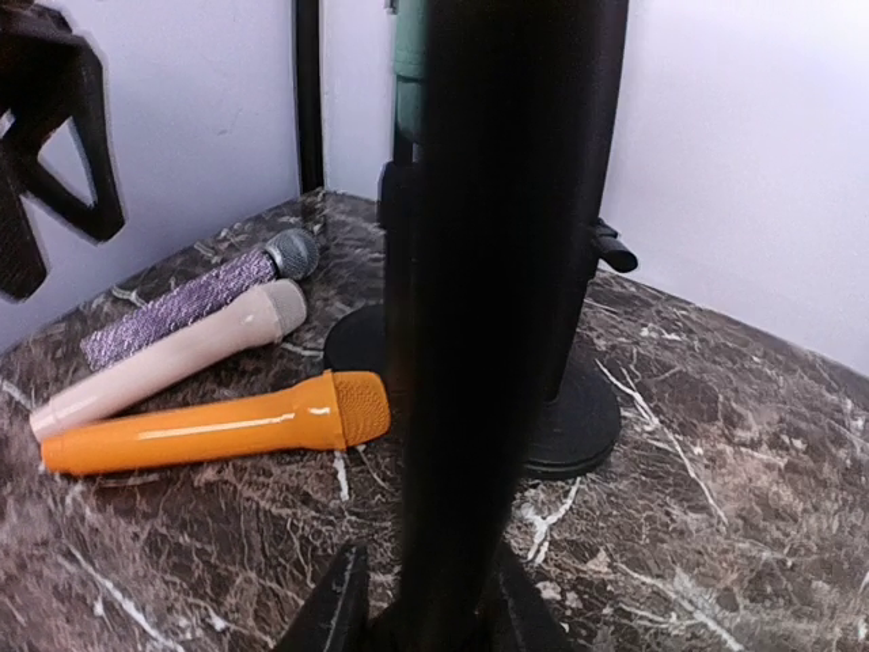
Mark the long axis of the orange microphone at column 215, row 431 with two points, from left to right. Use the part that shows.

column 42, row 457 and column 386, row 399

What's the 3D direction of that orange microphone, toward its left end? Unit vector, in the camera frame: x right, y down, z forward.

(-0.96, 0.18, -0.21)

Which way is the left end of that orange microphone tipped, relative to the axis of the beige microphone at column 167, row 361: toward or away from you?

away

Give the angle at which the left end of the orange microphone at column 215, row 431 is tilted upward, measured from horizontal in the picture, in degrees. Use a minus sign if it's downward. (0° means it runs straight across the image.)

-10

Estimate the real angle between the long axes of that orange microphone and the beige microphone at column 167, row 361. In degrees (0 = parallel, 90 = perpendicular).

29 deg

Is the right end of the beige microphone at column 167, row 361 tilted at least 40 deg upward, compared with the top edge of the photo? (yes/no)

no

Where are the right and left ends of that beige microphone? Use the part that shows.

column 302, row 294 and column 34, row 432

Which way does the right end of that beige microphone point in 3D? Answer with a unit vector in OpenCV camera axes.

(0.71, -0.42, 0.57)

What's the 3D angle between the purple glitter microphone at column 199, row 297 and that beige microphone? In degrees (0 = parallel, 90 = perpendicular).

8 deg

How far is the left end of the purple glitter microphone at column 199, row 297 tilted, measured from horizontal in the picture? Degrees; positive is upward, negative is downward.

-28

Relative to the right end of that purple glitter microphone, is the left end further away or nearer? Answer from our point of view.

nearer

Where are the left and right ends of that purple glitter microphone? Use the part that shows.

column 87, row 361 and column 313, row 239

